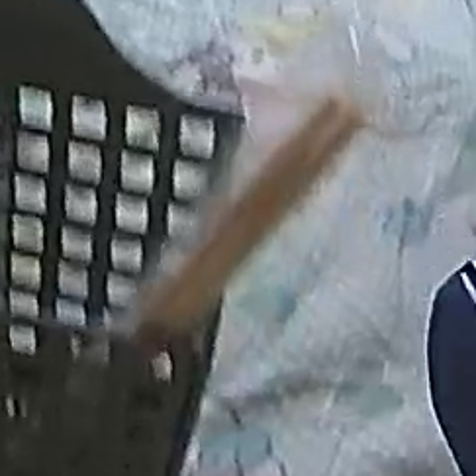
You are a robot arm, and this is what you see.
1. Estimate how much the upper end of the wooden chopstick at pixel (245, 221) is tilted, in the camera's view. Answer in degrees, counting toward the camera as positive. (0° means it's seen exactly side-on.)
46
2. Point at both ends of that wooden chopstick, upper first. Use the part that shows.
(351, 100) and (136, 340)
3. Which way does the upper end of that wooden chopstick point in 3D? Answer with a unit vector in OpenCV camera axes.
[0.46, -0.52, -0.72]
